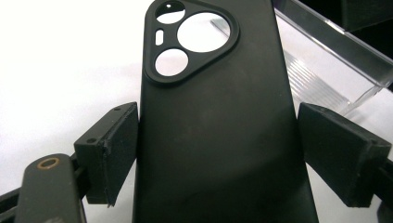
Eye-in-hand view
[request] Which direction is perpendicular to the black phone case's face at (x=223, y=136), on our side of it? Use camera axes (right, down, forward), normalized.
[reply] (-0.09, -0.30, -0.95)
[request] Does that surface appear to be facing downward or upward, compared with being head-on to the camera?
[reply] Upward.
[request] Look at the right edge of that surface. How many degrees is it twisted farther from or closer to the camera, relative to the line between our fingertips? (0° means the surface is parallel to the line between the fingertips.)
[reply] Closer to the camera by 5°.
